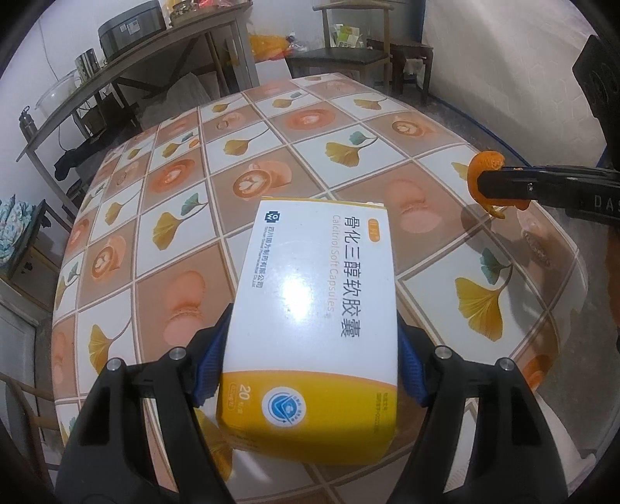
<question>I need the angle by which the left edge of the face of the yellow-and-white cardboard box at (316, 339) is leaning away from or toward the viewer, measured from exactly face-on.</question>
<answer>0°</answer>
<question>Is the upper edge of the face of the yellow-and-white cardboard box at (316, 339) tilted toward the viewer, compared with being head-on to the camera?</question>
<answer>No</answer>
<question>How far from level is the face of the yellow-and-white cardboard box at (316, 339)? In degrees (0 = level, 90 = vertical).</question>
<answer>6°</answer>
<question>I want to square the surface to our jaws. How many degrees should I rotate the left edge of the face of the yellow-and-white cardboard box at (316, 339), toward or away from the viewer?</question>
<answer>Turn it toward the viewer by 2°</answer>
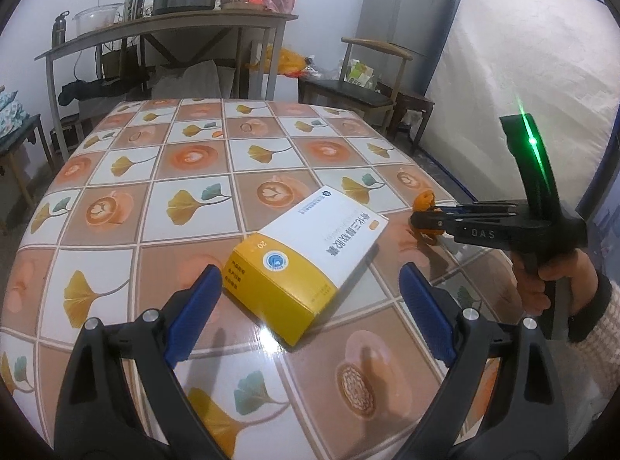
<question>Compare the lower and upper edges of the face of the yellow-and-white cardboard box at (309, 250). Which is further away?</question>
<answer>The upper edge</answer>
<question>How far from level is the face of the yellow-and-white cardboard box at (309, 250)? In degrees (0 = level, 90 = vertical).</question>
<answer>0°</answer>
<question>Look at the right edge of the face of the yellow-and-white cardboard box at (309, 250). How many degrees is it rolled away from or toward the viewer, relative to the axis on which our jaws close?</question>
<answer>Away from the viewer by 10°</answer>
